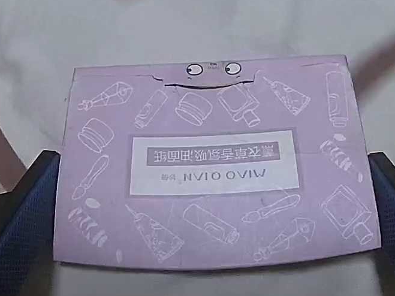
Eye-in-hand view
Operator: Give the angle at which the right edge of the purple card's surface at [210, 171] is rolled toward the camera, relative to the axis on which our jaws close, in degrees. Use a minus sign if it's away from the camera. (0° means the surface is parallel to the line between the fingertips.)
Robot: 2
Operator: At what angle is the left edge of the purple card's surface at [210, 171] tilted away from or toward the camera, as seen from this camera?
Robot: 3 deg away
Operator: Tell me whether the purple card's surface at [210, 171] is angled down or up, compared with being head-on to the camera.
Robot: up
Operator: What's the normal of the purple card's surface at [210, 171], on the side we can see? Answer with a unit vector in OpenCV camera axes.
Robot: (-0.08, -0.33, -0.94)
